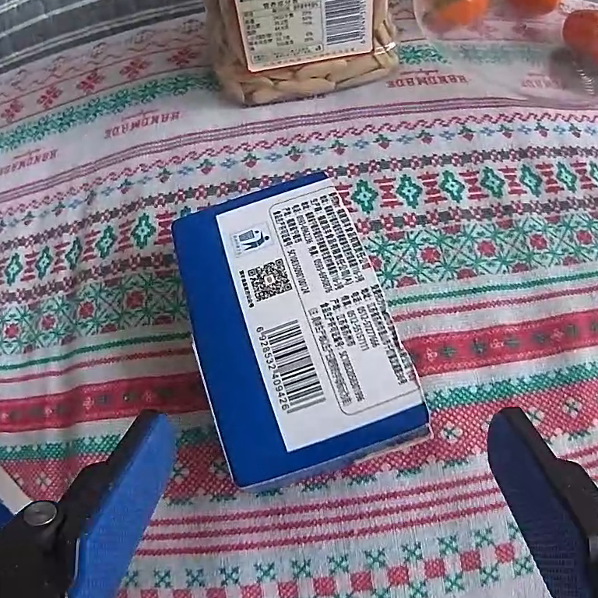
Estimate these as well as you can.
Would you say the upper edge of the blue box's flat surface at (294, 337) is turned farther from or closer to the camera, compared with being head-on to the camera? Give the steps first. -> Normal (right, down, forward): (-0.15, -0.38, -0.91)
Result: farther
